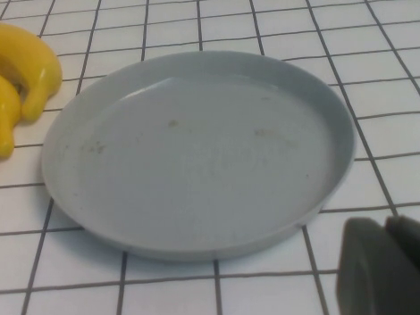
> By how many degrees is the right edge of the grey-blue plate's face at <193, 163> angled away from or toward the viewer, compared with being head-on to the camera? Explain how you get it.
Normal (right, down, forward): (-0.07, -0.74, -0.67)
Result: 8° toward the viewer
